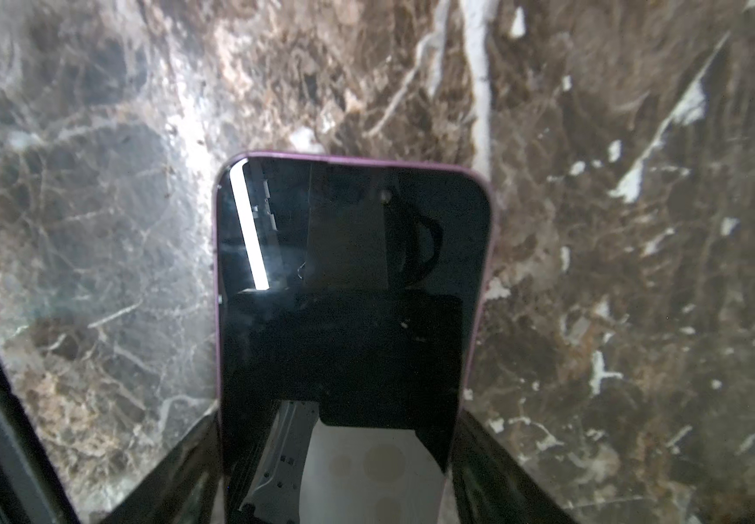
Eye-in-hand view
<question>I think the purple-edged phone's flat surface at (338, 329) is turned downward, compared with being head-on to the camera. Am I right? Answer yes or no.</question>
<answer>Yes</answer>
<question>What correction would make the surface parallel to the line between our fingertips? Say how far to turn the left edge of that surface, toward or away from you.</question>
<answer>Turn it 1 deg away from me</answer>
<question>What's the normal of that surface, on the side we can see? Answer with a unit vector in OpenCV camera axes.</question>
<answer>(0.16, 0.24, -0.96)</answer>
